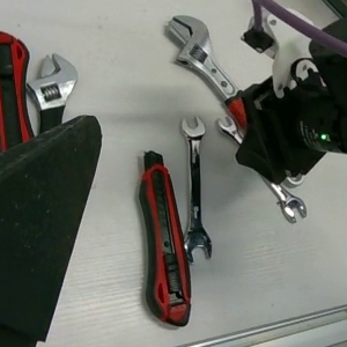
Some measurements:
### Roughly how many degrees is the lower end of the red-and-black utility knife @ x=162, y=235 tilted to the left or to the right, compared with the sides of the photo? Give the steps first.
Ends: lower x=173, y=328; upper x=152, y=151
Result: 7° right.

